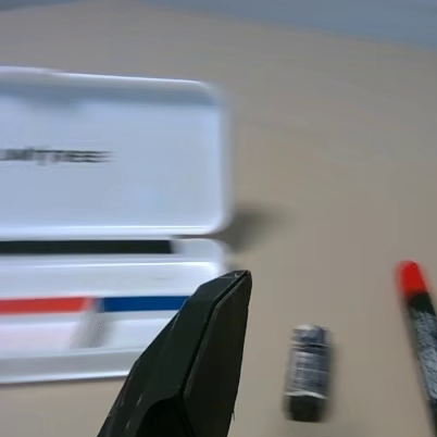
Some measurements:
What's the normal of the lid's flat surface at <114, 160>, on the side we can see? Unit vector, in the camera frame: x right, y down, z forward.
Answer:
[-0.12, 0.23, -0.97]
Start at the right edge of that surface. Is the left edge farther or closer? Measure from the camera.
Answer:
Farther
